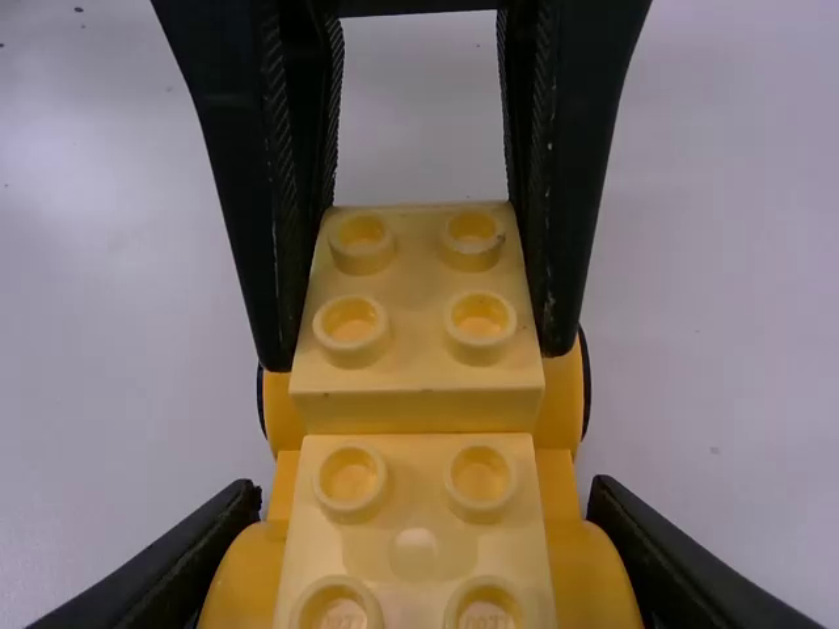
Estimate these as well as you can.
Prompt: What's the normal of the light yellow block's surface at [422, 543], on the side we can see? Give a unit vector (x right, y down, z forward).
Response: (-0.06, -0.61, -0.79)

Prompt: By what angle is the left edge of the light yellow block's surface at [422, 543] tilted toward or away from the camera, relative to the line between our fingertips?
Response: 2° away from the camera

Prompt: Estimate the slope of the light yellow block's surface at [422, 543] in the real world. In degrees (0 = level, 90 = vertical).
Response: 2°

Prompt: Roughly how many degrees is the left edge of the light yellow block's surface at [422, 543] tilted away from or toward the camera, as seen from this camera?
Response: 3° away from the camera

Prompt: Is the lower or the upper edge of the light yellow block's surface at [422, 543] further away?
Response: The upper edge

